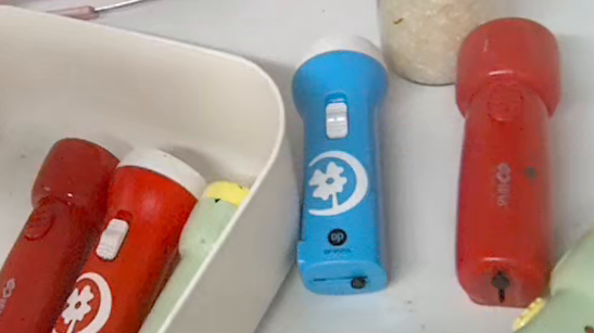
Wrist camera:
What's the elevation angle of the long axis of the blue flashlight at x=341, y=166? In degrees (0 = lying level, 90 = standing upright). 7 degrees
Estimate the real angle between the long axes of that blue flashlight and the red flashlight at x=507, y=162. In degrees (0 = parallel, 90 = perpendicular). 9 degrees
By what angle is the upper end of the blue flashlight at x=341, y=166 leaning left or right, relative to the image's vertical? 0 degrees
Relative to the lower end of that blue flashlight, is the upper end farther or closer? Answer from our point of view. farther
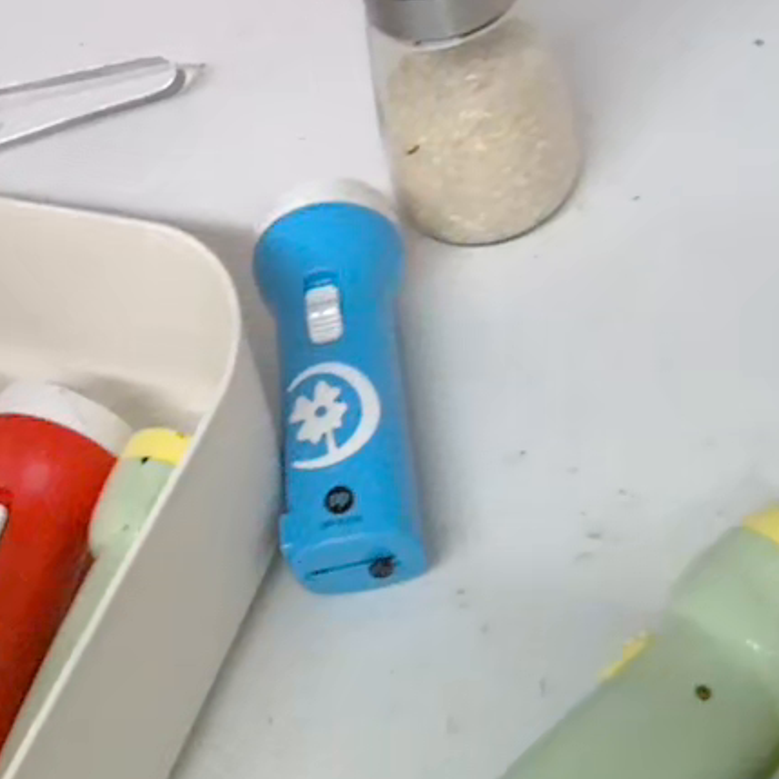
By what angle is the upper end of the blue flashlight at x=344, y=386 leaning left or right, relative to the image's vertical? left by 4 degrees
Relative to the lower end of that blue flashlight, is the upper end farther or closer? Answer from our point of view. farther
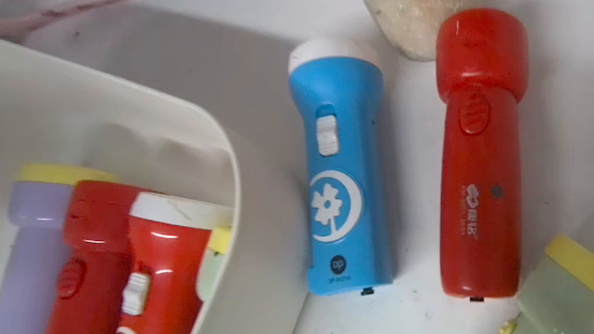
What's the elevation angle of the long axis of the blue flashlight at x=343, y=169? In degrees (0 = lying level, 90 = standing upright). 8 degrees
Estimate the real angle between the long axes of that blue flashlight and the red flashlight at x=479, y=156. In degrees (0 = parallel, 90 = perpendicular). 9 degrees
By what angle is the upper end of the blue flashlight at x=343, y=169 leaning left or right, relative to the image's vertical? left by 5 degrees
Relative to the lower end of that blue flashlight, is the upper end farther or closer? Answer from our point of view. farther
